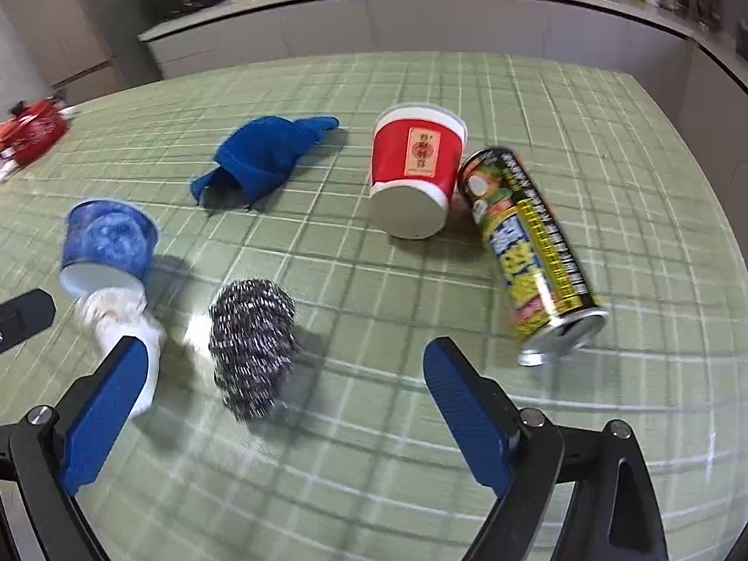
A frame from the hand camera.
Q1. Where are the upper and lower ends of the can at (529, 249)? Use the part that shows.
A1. (479, 150) and (566, 354)

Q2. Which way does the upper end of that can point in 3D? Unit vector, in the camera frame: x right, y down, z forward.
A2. x=-0.11, y=-0.83, z=0.55

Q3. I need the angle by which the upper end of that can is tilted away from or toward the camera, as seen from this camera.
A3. 34° away.

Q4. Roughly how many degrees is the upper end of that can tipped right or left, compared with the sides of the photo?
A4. 23° left.

